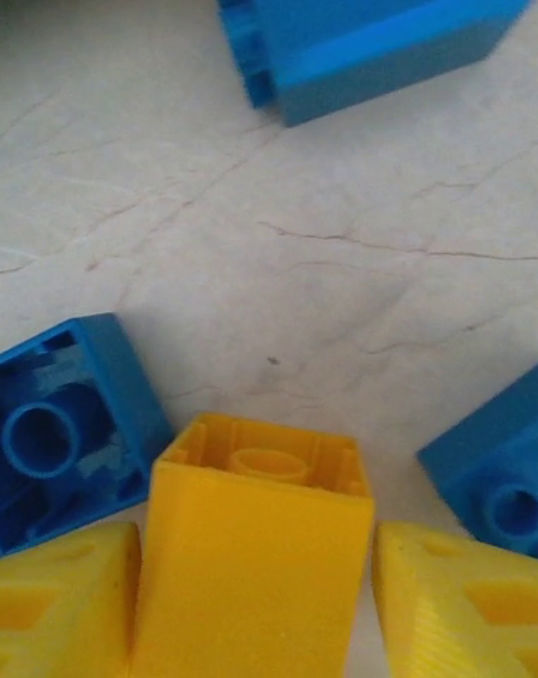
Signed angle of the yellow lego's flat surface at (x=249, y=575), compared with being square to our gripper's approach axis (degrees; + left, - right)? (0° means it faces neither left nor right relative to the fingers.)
1
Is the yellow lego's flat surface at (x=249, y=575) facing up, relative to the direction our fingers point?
yes
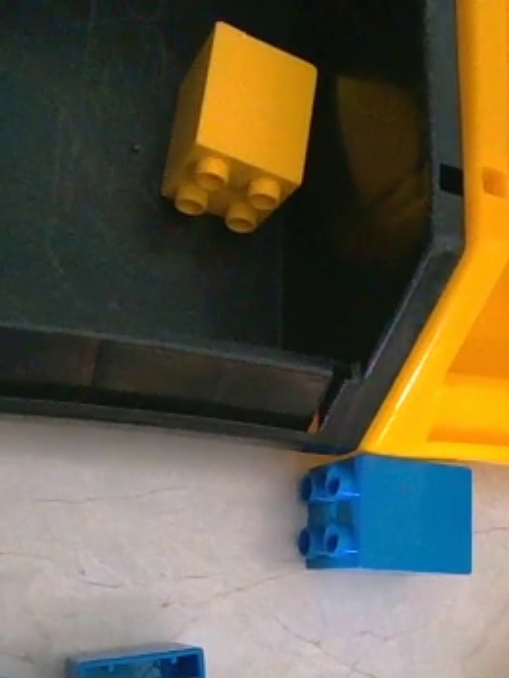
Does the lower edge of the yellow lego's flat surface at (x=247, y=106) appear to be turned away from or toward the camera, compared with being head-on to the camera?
toward
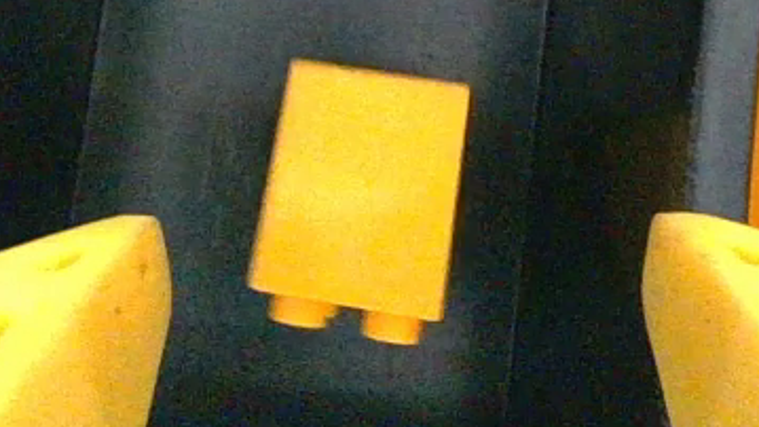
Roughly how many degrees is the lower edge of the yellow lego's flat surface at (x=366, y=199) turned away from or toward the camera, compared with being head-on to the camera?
away by 9 deg
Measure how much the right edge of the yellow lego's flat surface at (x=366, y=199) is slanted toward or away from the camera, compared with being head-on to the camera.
0 deg
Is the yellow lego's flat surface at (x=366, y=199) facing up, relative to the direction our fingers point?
yes
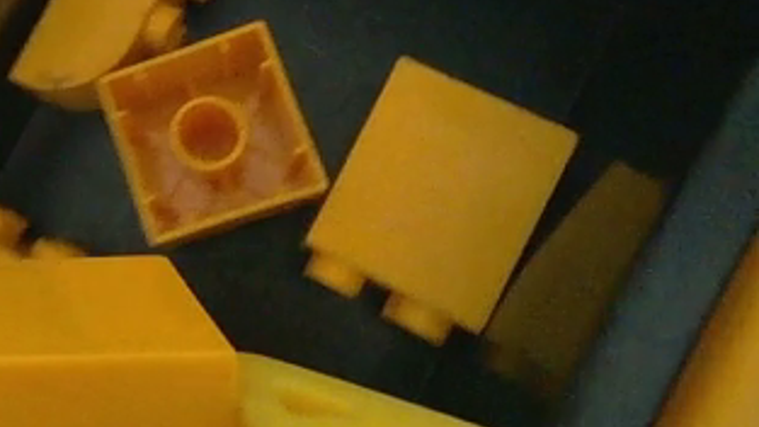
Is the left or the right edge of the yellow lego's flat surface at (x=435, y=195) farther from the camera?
right
